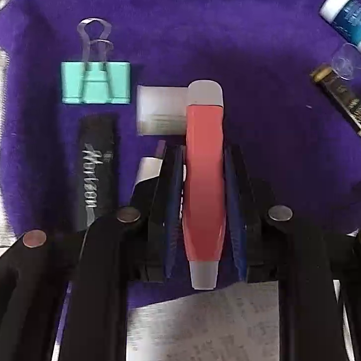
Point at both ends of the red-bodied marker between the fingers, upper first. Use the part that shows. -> (206, 80) and (204, 290)
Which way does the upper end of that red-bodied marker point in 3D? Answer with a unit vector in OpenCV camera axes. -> [0.04, -0.99, 0.16]
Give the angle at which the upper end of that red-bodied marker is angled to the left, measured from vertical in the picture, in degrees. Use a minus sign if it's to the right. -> -1
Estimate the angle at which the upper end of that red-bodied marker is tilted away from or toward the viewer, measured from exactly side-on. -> away by 9°
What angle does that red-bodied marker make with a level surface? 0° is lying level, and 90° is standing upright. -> 4°
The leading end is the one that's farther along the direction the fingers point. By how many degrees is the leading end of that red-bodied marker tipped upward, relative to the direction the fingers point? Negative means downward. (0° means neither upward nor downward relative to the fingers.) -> 46
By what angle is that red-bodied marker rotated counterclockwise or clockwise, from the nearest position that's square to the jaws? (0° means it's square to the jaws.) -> CW by 1°
